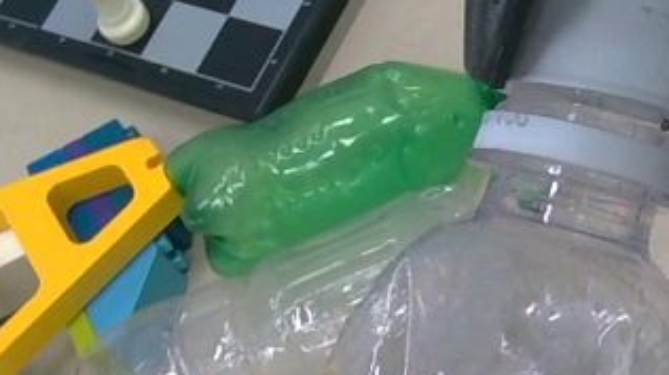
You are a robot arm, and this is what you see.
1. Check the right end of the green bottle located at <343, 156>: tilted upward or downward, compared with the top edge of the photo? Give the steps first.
Ends: right <492, 88>; left <188, 228>
Result: Upward.
